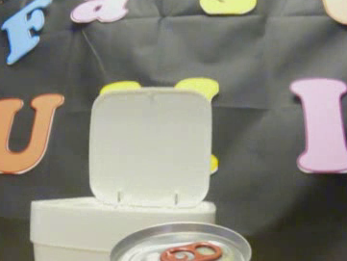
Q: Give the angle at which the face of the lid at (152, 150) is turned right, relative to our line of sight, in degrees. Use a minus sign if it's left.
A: -10
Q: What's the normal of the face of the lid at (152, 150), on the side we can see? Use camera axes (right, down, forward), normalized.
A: (-0.11, -0.15, -0.98)
